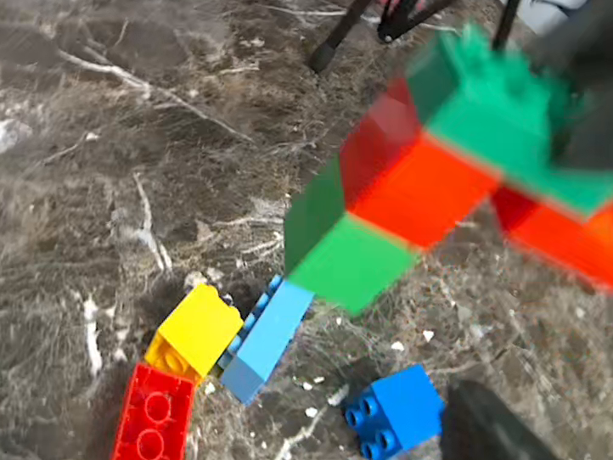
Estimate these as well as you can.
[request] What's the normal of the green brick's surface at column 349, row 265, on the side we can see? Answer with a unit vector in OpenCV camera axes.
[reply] [-0.01, 0.72, -0.69]
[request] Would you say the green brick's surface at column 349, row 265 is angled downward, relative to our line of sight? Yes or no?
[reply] Yes.
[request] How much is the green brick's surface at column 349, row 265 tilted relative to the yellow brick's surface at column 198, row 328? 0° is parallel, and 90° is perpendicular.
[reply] 86 deg.
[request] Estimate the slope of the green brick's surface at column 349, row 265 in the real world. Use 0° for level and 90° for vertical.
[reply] 85 deg.
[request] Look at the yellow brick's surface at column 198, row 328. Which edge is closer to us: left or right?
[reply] Left.
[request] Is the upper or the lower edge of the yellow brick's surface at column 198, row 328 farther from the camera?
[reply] Upper.
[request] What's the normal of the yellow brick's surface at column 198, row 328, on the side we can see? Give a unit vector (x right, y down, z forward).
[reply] [0.41, -0.57, -0.71]
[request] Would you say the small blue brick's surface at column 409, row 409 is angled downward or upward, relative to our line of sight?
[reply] Up.
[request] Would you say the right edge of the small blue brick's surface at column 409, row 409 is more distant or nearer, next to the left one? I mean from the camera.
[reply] More distant.
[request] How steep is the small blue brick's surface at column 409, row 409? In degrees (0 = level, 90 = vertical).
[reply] 0 deg.
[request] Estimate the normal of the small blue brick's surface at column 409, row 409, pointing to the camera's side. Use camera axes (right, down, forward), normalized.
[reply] [0.41, -0.56, -0.72]
